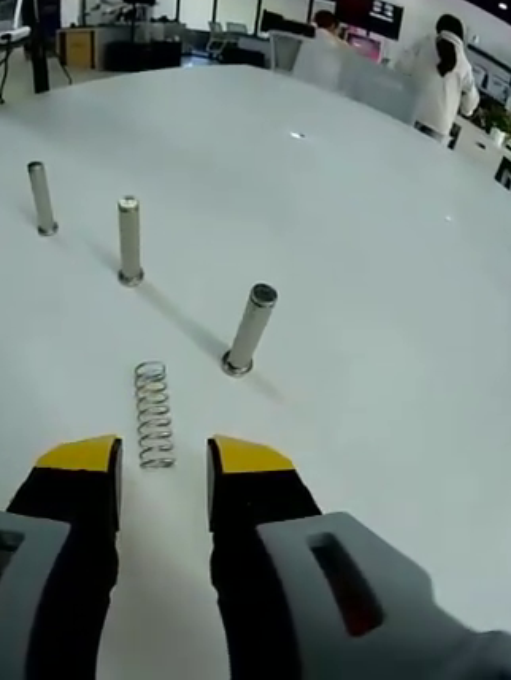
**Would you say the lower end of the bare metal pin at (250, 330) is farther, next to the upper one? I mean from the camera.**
yes

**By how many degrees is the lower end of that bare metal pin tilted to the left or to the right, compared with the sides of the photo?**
21° left

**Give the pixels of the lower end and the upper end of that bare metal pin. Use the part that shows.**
(232, 376) and (267, 285)

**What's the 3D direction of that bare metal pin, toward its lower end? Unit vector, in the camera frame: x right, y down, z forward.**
x=-0.24, y=0.57, z=0.78

